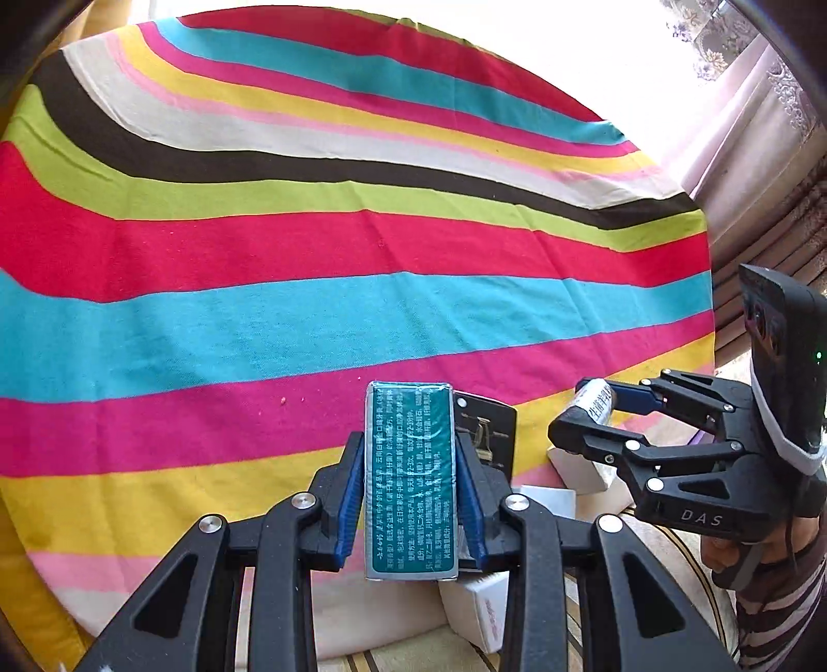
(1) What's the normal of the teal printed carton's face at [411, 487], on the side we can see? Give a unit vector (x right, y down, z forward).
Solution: x=0.08, y=-0.48, z=-0.87
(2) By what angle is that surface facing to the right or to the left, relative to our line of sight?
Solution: 4° right
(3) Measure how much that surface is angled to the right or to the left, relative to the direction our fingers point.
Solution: 3° right
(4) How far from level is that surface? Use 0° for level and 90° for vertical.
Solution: 16°
